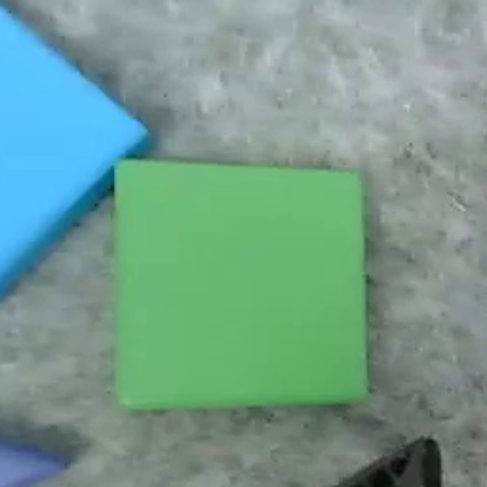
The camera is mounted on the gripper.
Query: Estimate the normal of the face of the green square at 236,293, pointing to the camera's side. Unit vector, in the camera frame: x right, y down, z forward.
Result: x=0.00, y=-0.22, z=-0.97
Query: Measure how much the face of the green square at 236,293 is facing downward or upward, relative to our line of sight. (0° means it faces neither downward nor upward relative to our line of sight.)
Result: 10° upward.
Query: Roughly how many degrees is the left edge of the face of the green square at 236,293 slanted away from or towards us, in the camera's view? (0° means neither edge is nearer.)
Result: 1° away from us.
